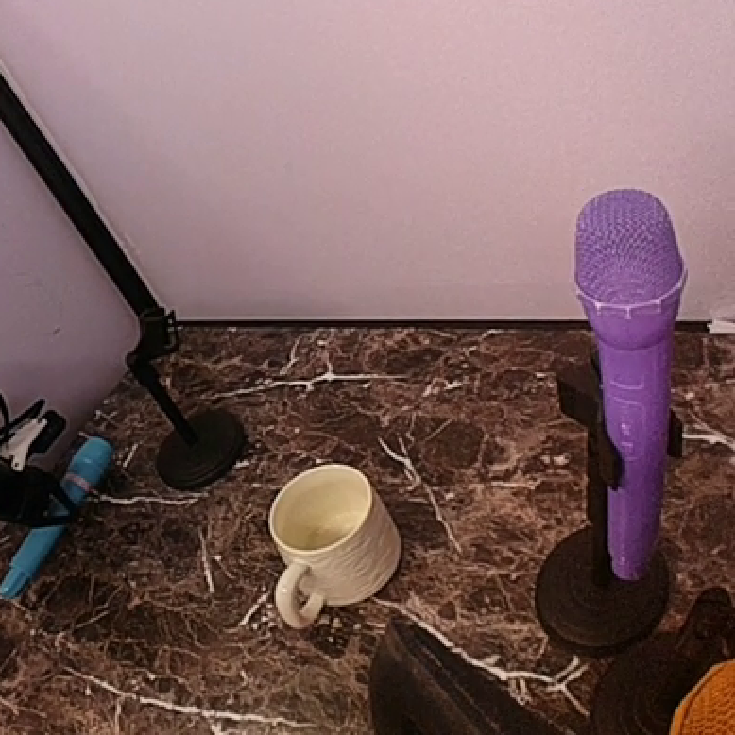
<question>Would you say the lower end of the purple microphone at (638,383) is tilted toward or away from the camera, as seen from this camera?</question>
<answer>away from the camera</answer>
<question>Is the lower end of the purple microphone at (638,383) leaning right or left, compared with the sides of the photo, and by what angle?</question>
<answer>right by 1°</answer>
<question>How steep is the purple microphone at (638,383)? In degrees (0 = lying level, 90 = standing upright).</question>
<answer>88°</answer>
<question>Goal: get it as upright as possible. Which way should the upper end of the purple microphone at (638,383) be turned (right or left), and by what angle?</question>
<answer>0°</answer>
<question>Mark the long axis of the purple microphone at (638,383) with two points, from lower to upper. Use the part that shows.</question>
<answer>(629,578) and (619,190)</answer>
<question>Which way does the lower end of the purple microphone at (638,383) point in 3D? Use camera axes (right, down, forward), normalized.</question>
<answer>(0.30, 0.73, 0.61)</answer>
